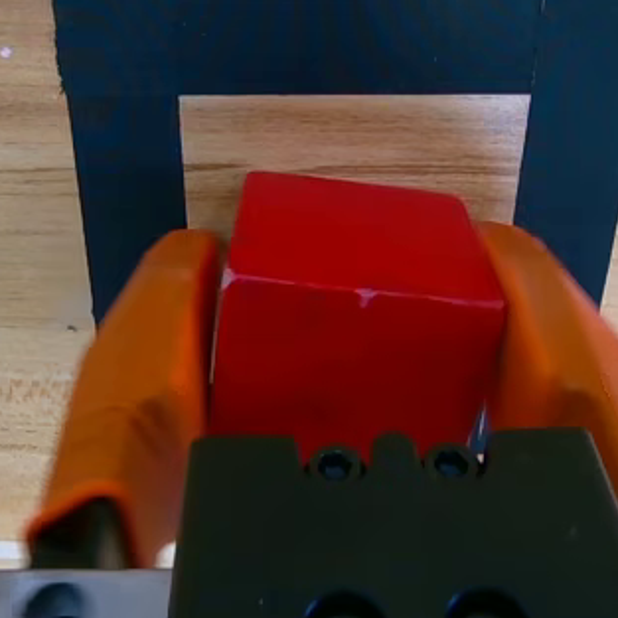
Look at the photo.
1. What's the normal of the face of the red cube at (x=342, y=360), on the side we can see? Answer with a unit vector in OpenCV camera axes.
x=0.04, y=0.53, z=-0.85
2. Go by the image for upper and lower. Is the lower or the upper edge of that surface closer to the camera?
Upper.
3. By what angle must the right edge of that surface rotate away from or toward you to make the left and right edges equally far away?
Turn it toward me by 5°.
